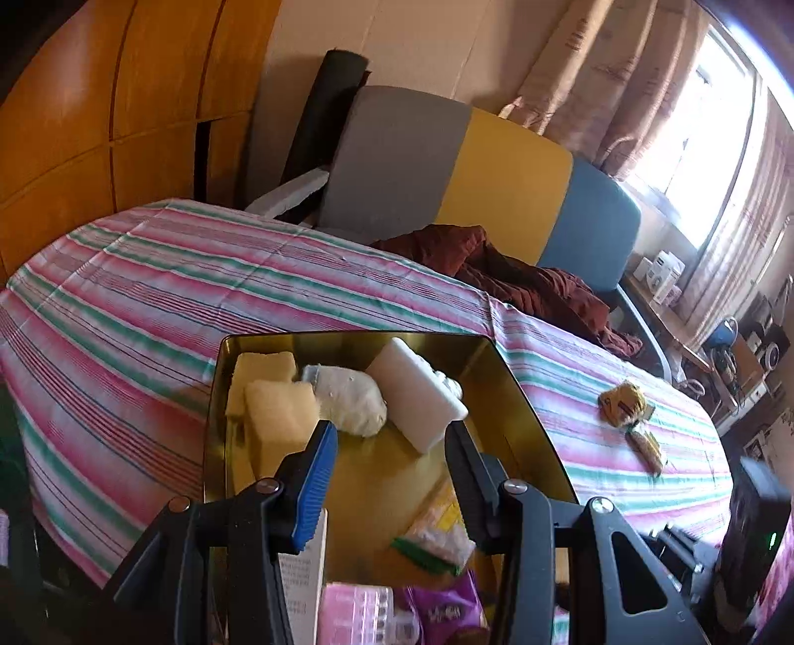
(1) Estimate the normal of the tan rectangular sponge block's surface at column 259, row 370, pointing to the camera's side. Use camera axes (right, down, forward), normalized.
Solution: [0.21, -0.76, -0.62]
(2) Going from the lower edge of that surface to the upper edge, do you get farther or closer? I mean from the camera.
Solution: Farther
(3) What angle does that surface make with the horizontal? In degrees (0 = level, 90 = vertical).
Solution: 3°
